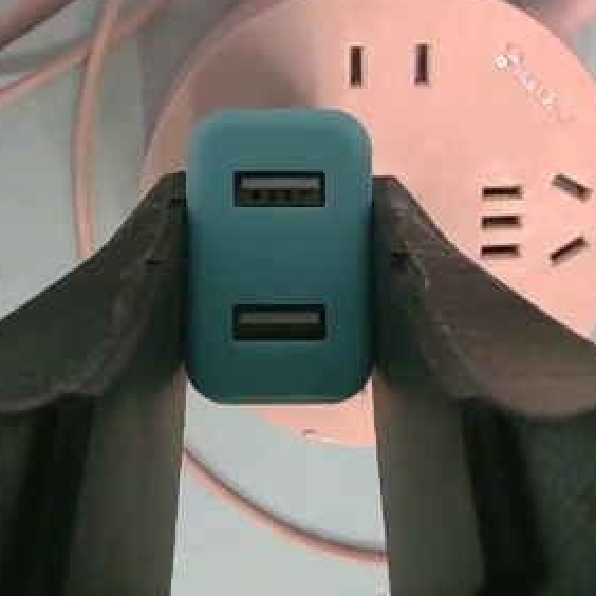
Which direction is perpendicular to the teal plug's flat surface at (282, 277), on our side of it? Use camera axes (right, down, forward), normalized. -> x=0.05, y=0.15, z=-0.99
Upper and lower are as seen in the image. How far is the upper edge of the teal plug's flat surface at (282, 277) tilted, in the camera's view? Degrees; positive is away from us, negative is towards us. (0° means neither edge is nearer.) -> -7
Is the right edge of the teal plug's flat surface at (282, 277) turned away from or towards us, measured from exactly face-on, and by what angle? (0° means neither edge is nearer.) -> 2° away
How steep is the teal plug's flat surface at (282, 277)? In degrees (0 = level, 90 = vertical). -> 18°
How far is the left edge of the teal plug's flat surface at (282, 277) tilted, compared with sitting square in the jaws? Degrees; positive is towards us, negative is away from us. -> 3
